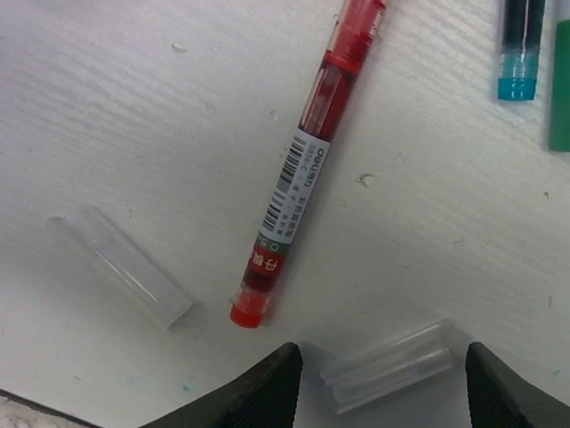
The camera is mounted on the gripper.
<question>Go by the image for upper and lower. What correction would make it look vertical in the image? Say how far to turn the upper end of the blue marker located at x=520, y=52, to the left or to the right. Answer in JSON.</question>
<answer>{"turn": "left", "degrees": 5}</answer>
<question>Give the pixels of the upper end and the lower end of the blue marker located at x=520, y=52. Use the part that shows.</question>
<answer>x=524, y=0 and x=516, y=101</answer>
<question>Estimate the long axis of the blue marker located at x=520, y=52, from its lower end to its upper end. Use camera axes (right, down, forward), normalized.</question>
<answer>(-0.06, -0.98, -0.19)</answer>
